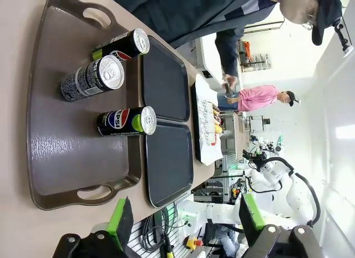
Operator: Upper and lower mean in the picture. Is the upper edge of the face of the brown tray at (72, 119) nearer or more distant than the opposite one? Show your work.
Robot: Normal (right, down, forward): (0.90, -0.09, -0.43)
Result: More distant
